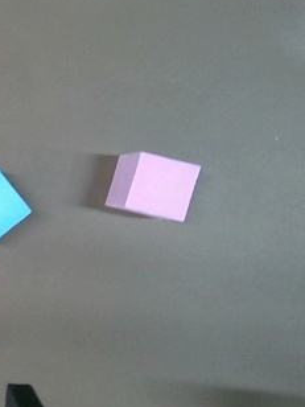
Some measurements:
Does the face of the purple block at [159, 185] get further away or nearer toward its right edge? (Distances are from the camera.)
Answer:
Further away
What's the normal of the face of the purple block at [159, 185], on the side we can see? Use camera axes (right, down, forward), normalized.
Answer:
[0.38, 0.03, -0.93]
